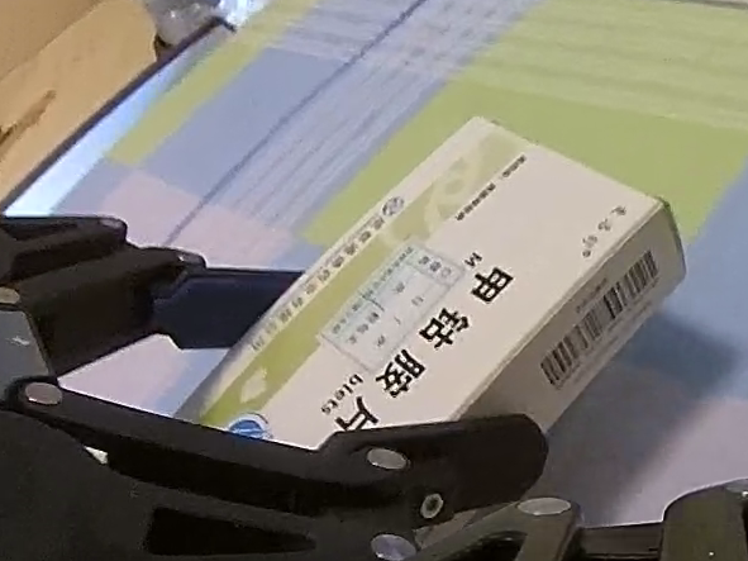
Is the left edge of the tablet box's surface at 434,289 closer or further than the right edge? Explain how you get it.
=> Normal (right, down, forward): [-0.44, -0.65, -0.62]
Result: Further.
